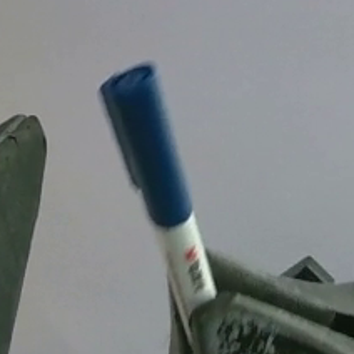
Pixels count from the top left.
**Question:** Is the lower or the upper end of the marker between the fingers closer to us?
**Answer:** Upper.

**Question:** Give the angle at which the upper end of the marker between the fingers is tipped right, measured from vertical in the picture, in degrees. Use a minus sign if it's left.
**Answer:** -19

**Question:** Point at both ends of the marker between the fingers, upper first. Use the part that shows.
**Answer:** (122, 71) and (206, 321)

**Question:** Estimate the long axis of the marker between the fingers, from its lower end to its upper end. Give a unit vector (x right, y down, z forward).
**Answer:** (-0.24, -0.73, -0.64)

